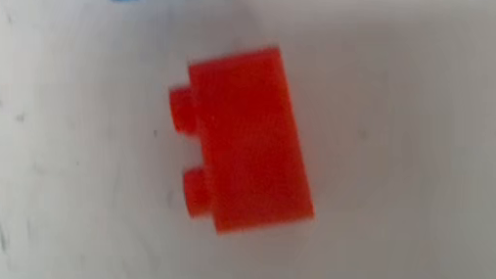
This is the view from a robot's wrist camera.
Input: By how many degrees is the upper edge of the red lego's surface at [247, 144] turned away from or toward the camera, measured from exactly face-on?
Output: 0 degrees
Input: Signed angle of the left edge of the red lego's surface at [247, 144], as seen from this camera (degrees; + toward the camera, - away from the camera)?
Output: -4
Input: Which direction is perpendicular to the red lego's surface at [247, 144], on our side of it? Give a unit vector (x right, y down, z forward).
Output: x=-0.07, y=-0.01, z=-1.00
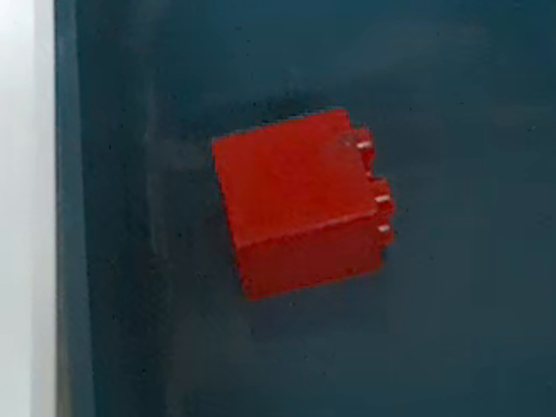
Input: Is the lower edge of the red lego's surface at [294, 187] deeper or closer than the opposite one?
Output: Closer
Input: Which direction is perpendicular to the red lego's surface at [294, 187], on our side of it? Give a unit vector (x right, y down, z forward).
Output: x=-0.05, y=-0.45, z=-0.89
